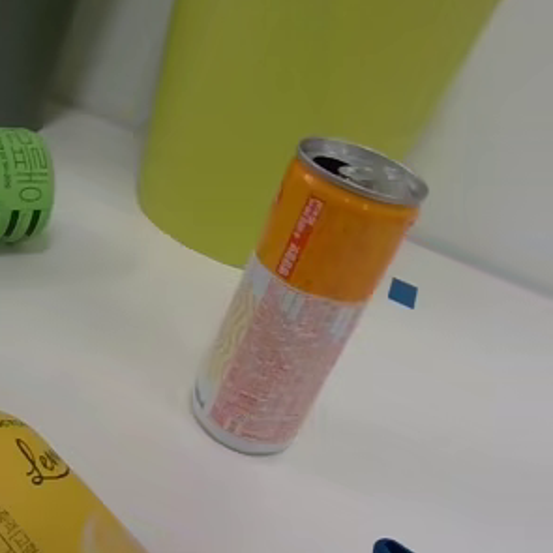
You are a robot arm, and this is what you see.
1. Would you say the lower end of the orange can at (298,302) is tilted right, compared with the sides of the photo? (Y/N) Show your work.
Ends: lower (233,447); upper (366,148)
Result: N
